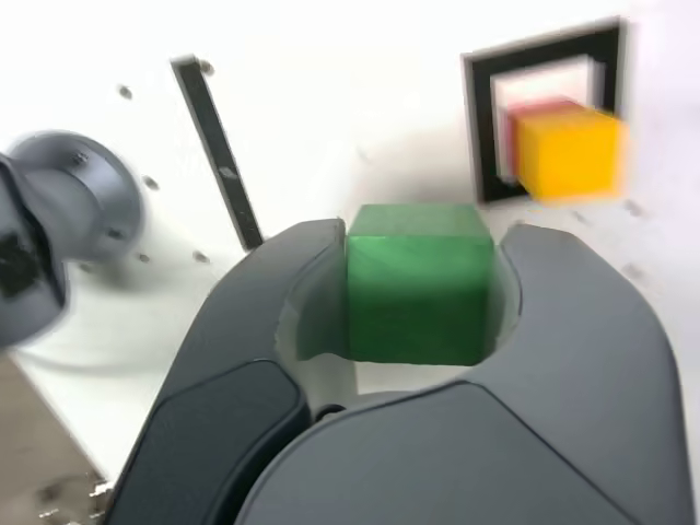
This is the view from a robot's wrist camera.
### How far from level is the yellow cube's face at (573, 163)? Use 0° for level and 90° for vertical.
3°.

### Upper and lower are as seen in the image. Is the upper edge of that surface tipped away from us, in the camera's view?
No.

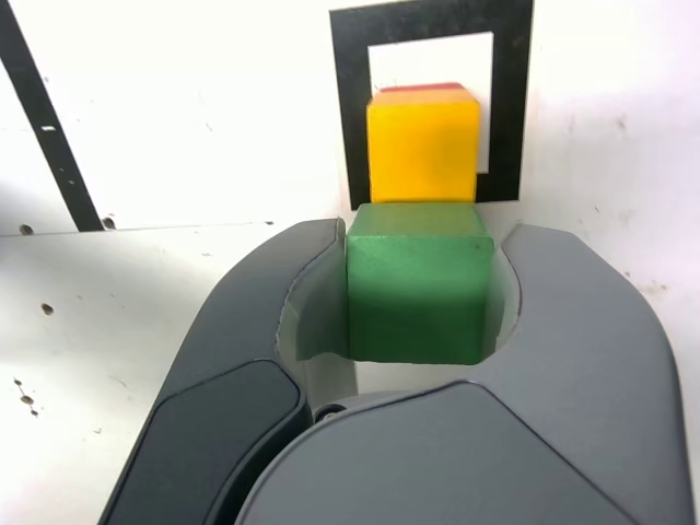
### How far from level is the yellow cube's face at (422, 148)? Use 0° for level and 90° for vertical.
13°.

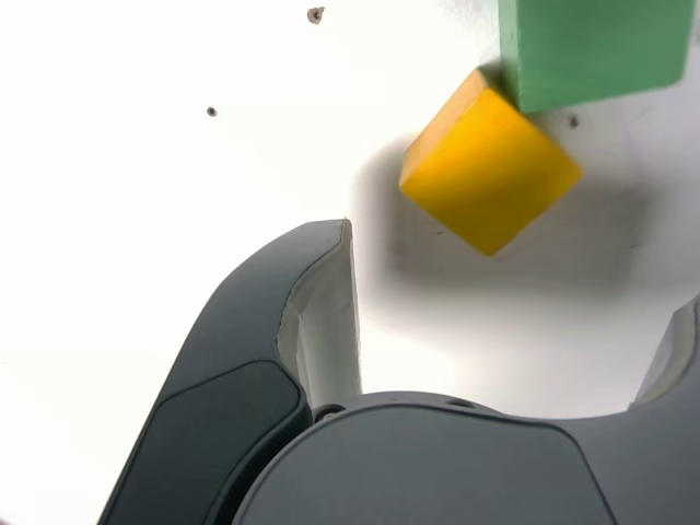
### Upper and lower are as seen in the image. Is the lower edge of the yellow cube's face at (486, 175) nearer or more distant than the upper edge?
More distant.

